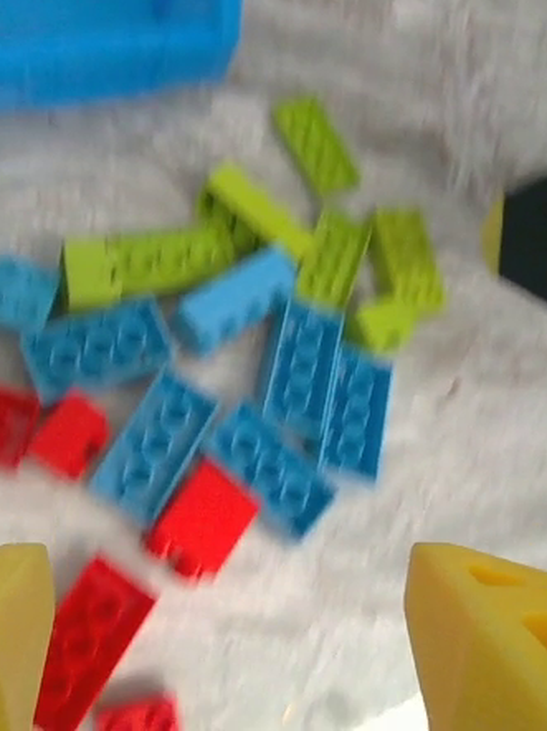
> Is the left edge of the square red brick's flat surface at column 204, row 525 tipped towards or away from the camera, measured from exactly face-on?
towards
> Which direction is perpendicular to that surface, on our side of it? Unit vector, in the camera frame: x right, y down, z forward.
[0.38, -0.31, -0.87]
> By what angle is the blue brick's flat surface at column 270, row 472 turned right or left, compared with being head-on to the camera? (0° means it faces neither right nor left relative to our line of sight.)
19° right
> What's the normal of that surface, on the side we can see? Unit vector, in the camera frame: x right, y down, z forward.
[0.32, -0.29, -0.90]
